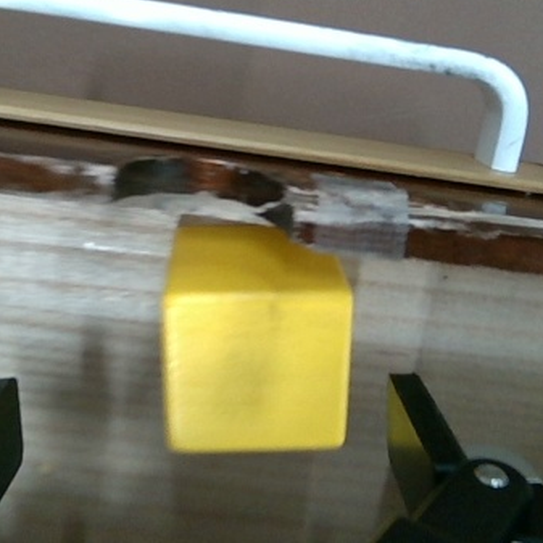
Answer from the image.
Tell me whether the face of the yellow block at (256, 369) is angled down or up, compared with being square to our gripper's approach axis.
Down.
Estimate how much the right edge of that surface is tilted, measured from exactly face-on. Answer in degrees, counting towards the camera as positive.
-3
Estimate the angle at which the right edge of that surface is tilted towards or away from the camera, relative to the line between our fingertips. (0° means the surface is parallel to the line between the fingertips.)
1° away.
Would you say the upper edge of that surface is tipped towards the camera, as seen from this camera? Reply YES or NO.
YES
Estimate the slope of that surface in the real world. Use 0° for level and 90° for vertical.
2°.
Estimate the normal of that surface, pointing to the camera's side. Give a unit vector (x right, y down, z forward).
(0.06, 0.43, -0.90)
